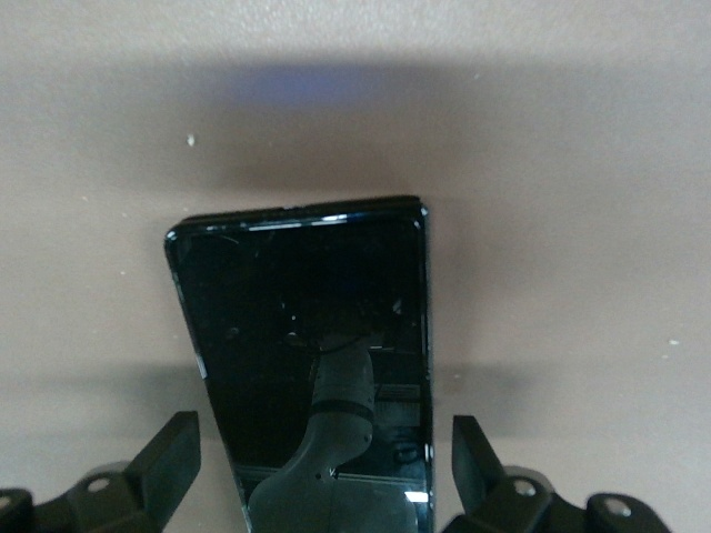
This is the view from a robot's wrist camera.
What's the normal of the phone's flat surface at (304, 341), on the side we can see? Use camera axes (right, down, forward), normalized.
(-0.04, 0.39, -0.92)
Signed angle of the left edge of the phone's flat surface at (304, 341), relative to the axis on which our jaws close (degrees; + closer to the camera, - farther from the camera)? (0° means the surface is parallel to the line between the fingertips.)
-2
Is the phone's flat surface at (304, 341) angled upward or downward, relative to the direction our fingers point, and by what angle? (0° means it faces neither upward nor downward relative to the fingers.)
17 degrees downward
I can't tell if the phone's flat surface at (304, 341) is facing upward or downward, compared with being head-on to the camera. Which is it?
Downward
